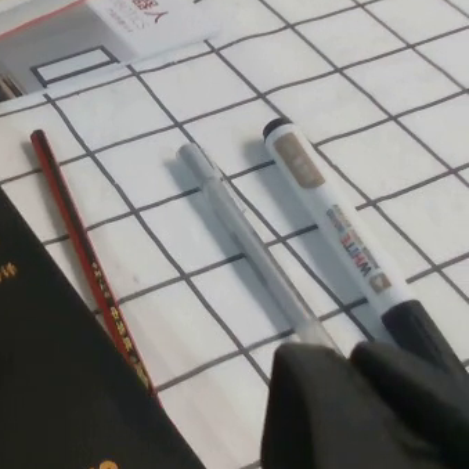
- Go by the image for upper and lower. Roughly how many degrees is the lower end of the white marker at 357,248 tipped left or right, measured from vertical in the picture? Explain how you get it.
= Ends: lower 451,385; upper 270,122
Result: Right by 34°.
